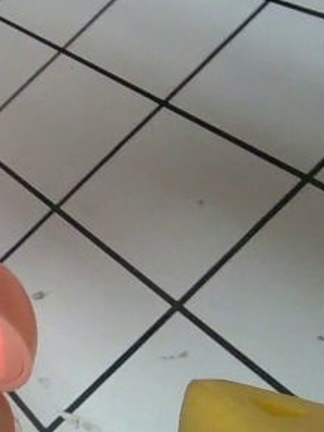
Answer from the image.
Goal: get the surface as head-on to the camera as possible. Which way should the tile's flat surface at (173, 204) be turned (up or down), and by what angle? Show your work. Normal (right, down, forward): x=-0.15, y=-0.48, z=-0.87
Result: Turn it down by 30°.
